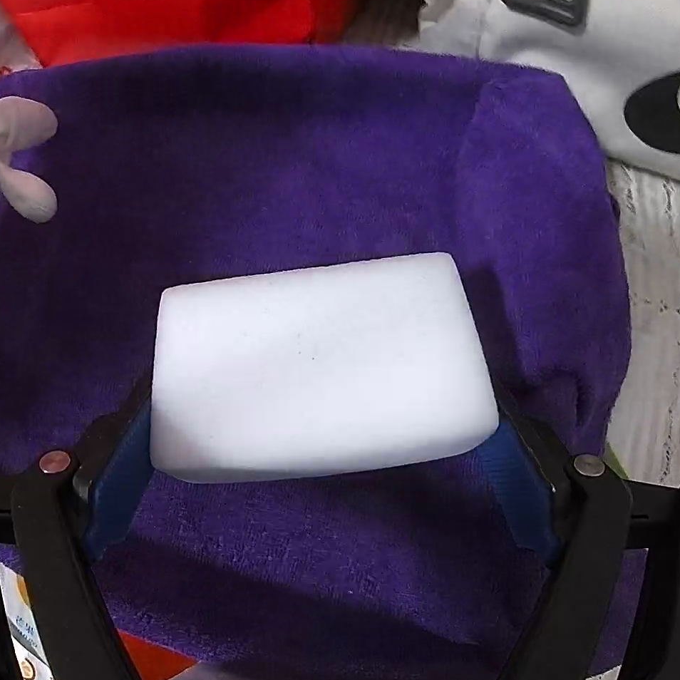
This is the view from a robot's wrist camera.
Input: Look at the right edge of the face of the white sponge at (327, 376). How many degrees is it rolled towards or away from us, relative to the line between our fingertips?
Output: 5 degrees towards.
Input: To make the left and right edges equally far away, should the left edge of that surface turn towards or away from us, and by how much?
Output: Turn it 4 degrees towards us.
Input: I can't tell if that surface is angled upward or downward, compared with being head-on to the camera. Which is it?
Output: Up.
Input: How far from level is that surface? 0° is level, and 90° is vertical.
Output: 4 degrees.
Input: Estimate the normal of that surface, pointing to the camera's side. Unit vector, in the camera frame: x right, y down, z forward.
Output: (-0.05, -0.33, -0.94)
